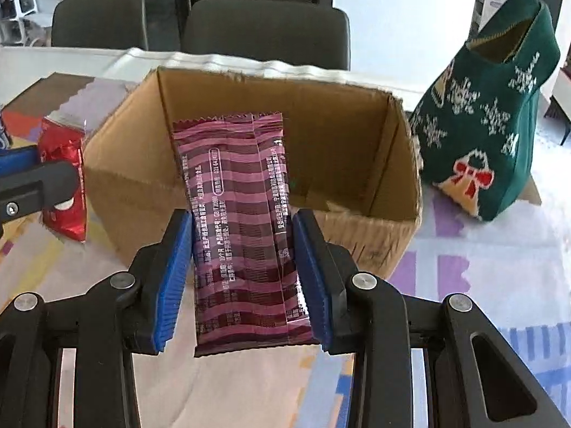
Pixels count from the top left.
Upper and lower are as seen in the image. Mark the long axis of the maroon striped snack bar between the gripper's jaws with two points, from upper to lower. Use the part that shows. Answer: (224,116) and (255,352)
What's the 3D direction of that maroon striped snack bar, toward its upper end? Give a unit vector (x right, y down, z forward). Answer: (-0.17, -0.96, 0.23)
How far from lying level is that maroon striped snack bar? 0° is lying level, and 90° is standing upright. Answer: 25°.
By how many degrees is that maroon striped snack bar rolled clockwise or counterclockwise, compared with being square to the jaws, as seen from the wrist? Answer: Counterclockwise by 10°.
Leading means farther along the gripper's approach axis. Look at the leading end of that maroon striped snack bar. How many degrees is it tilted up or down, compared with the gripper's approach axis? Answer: Up by 46°.
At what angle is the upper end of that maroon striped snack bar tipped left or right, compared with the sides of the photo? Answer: Left by 7°.
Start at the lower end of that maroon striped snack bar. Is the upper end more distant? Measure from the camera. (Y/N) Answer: Y
